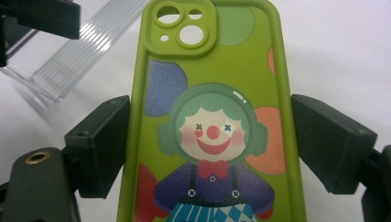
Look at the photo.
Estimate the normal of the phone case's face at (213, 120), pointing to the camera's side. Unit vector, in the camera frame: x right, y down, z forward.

(-0.02, -0.32, -0.95)

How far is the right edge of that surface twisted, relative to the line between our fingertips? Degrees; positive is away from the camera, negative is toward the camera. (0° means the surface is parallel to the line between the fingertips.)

-2

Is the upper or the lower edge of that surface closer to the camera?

Lower.

